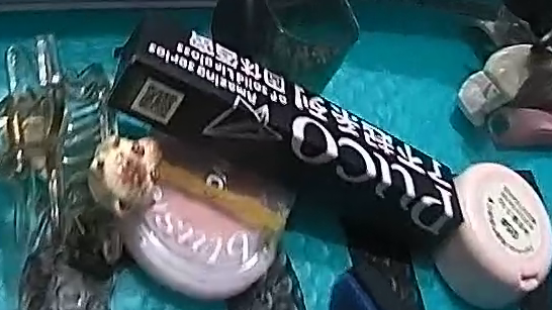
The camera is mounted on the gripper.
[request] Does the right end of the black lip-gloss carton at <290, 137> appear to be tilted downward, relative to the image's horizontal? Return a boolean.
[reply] True
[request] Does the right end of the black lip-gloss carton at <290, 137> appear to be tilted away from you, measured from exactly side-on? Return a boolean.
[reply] True
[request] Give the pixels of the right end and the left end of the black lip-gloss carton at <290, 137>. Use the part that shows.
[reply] <459, 223> and <119, 52>
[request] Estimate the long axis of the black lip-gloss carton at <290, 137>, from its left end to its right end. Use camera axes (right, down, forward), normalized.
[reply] (0.83, 0.40, 0.38)
